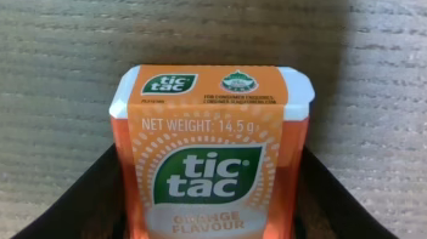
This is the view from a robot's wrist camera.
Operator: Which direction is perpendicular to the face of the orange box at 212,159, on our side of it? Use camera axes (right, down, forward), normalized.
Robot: (0.06, 0.59, -0.80)
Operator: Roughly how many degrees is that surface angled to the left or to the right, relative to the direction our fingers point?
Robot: Right by 6°
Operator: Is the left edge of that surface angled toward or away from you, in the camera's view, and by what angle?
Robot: Toward by 4°
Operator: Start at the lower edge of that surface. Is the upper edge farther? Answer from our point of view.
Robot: No
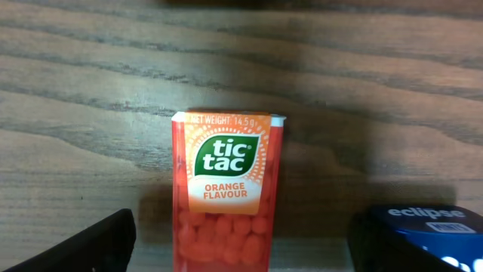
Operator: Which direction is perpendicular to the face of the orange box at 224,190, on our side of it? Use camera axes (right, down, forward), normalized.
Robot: (0.05, 0.18, -0.98)
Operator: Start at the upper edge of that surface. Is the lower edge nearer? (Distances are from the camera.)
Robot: No
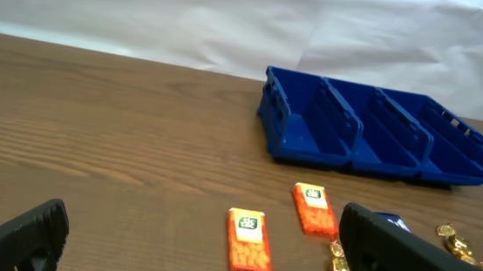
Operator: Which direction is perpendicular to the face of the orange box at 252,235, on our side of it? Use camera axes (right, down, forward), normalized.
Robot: (0.20, -0.76, -0.61)
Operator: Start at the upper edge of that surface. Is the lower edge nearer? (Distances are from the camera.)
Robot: Yes
